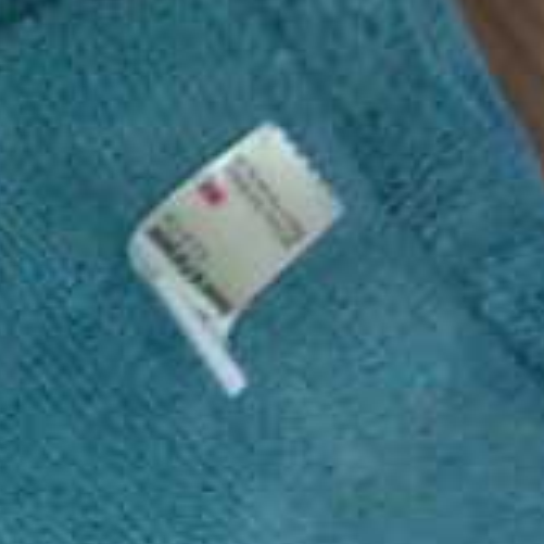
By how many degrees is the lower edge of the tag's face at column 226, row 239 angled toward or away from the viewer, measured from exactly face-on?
4° toward the viewer
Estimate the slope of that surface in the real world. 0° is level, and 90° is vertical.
1°
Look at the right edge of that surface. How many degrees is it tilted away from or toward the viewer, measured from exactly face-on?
39° away from the viewer
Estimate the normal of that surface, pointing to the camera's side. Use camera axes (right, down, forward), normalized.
[0.65, -0.03, -0.76]
